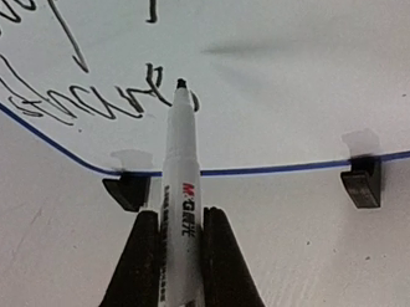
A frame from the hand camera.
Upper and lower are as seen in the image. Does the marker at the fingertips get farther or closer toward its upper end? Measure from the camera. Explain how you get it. Ends: upper (x=182, y=80); lower (x=180, y=306)
Axis, lower to upper (right, down, forward): [-0.04, -0.70, 0.72]
Result: farther
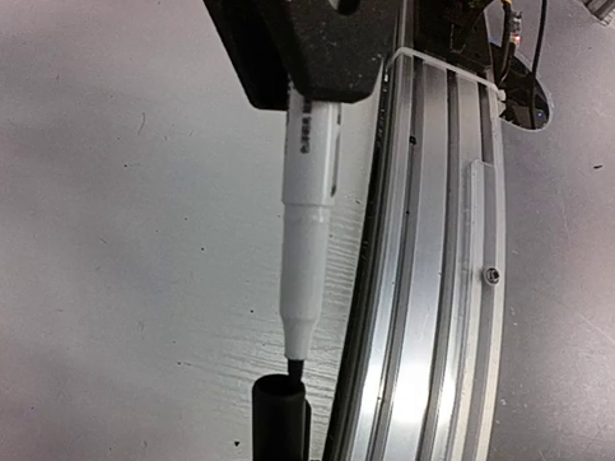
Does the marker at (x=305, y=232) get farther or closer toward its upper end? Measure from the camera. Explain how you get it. Ends: upper (x=315, y=89); lower (x=294, y=375)
Axis, lower to upper (right, down, forward): [0.07, -0.99, -0.12]
Result: closer
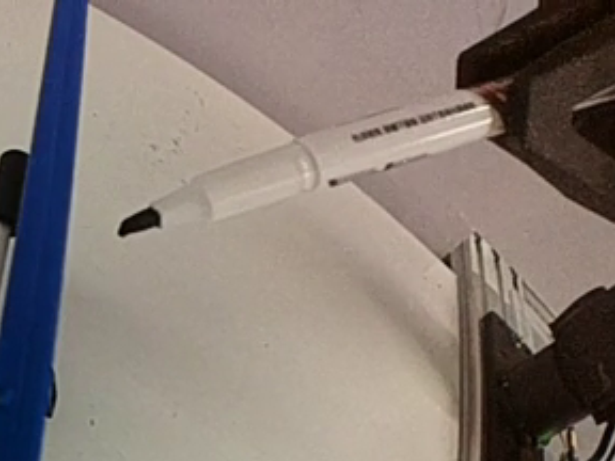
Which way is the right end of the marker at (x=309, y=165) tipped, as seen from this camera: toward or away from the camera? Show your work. Ends: right (x=504, y=109); left (x=118, y=231)
Axis, left to right (right, down, forward): [0.85, -0.31, 0.43]
Result: away
